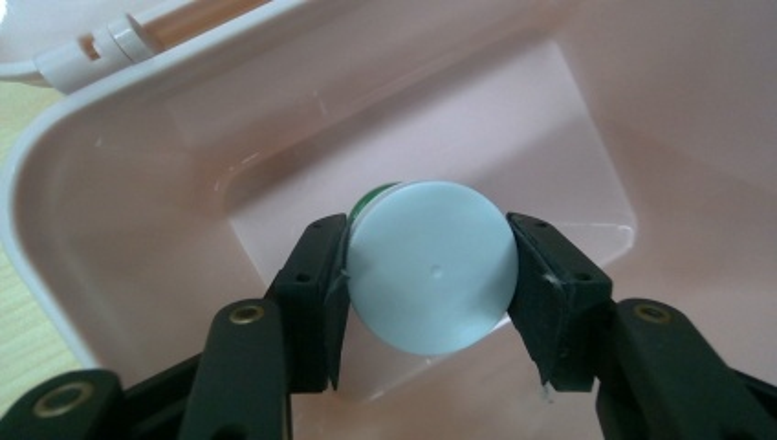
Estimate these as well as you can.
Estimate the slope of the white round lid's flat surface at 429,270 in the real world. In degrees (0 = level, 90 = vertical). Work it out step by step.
Normal (right, down, forward): (0.07, 0.06, -1.00)
Up: (0.12, 0.08, -0.99)
Result: 3 deg

